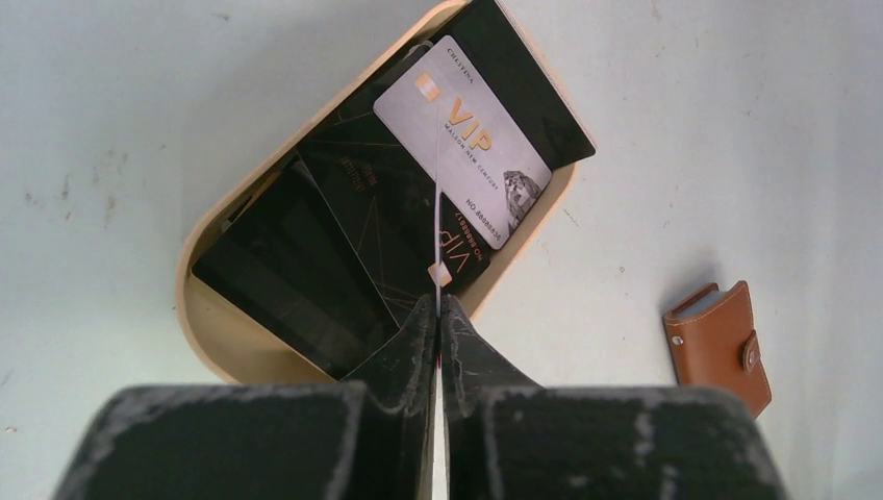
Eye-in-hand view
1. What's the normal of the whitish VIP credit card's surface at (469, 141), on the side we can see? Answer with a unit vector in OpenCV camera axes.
(0.49, -0.02, -0.87)
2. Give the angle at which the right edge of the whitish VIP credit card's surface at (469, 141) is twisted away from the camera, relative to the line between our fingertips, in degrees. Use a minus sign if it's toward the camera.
30
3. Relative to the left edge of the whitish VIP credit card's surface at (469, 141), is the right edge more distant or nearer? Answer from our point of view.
More distant.
